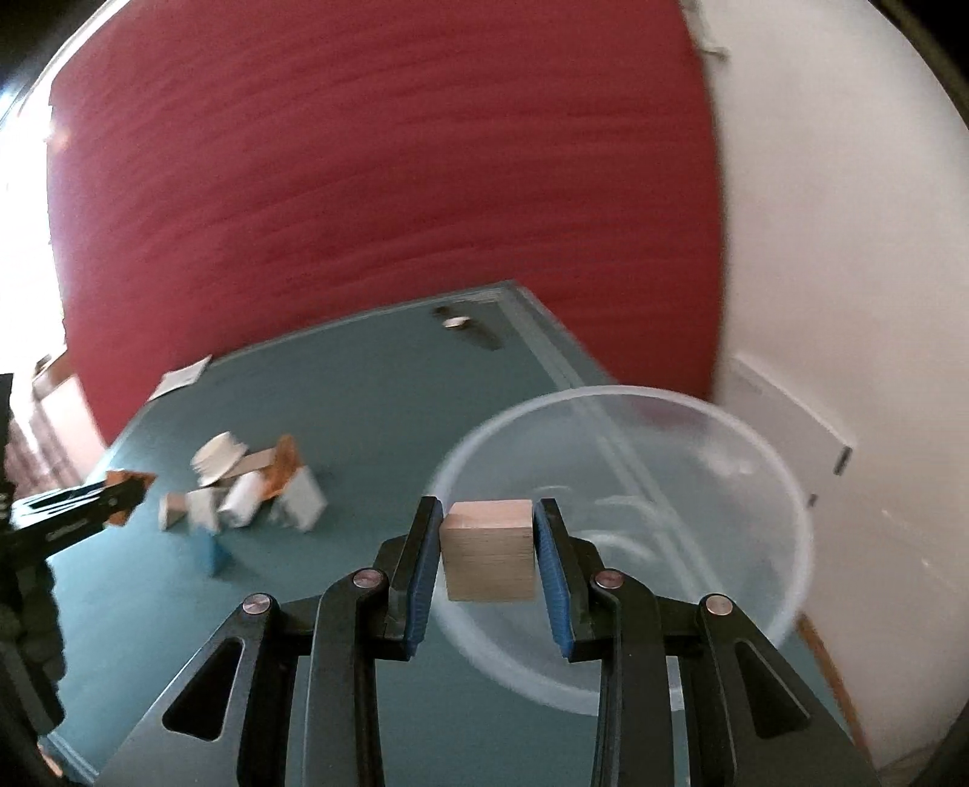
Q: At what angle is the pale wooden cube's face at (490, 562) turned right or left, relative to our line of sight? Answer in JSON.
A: {"direction": "left", "degrees": 5}
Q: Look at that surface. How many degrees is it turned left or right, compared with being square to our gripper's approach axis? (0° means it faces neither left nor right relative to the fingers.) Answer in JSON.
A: {"direction": "left", "degrees": 5}
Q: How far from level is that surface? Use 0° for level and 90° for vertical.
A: 63°.
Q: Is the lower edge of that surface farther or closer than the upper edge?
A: Farther.
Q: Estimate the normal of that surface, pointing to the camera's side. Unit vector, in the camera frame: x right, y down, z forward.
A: x=-0.09, y=0.10, z=-0.99
